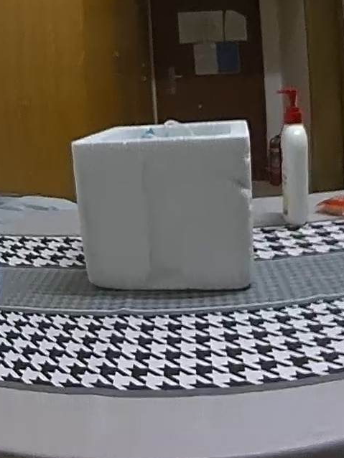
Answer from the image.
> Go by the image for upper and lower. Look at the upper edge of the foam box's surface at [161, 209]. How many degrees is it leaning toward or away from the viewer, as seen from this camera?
16 degrees toward
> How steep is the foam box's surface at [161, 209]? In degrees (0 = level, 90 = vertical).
90 degrees
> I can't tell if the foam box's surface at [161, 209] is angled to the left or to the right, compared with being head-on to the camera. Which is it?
Left
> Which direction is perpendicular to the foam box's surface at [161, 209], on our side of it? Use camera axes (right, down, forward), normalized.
[-0.13, 0.32, -0.94]
